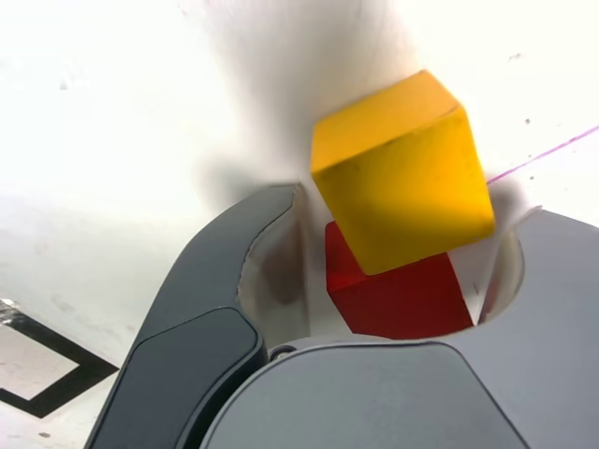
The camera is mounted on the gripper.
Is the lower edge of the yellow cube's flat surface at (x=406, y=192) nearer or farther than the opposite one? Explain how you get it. Normal (right, down, forward): x=-0.10, y=0.51, z=-0.85
Result: farther
